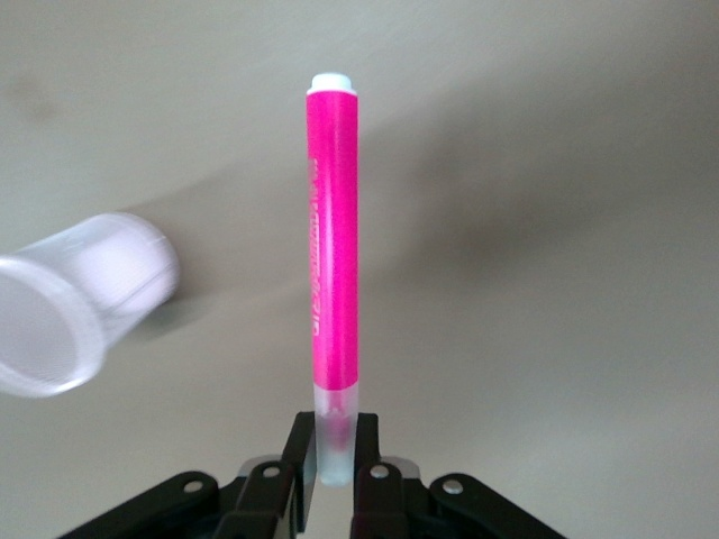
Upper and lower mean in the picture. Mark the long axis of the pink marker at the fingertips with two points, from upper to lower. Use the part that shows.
column 332, row 73 and column 334, row 485
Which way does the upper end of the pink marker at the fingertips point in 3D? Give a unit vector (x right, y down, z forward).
[0.01, -0.97, -0.23]
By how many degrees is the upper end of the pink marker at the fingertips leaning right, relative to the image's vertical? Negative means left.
0
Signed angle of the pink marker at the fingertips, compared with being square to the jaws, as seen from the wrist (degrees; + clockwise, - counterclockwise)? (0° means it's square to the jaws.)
2
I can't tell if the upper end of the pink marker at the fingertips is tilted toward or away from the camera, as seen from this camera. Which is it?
toward
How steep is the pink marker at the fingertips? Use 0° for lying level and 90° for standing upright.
12 deg
